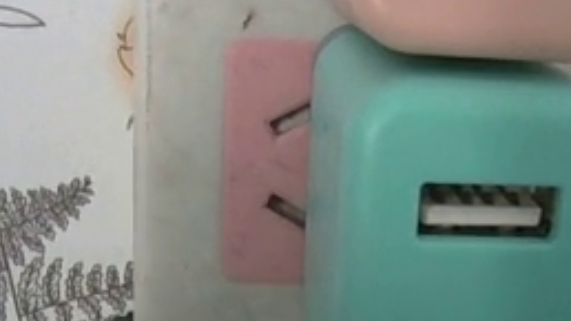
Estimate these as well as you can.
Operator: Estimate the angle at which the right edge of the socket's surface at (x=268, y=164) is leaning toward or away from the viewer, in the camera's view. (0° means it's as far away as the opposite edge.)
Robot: 4 degrees toward
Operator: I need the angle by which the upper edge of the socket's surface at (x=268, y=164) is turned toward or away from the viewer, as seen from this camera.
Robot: 13 degrees toward
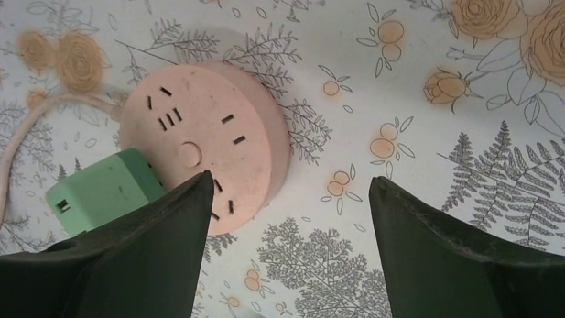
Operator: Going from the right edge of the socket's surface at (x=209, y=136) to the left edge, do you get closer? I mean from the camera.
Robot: no
